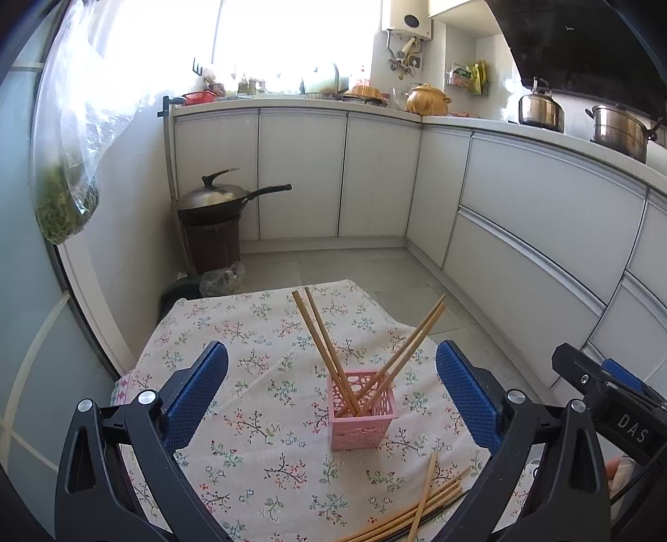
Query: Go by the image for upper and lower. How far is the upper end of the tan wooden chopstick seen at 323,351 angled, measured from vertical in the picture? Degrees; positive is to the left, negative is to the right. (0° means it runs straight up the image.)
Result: 26
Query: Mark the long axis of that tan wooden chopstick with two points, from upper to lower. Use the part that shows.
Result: 294,290 and 353,411
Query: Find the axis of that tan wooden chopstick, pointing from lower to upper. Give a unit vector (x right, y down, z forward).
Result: [-0.41, -0.91, 0.00]
